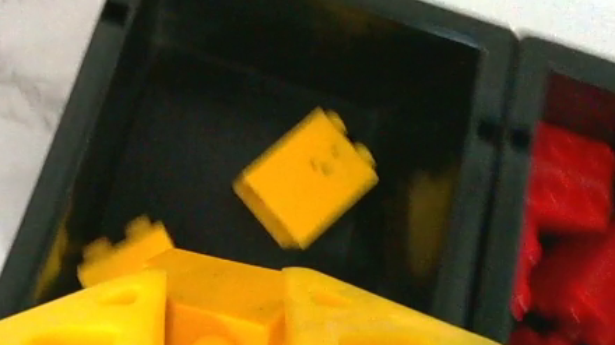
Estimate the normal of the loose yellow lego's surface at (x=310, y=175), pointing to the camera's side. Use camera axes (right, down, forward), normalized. x=0.23, y=-0.13, z=-0.96
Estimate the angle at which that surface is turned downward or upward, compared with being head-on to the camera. up by 7°
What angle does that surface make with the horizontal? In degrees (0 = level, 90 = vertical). 2°
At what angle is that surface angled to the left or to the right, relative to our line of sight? right by 14°
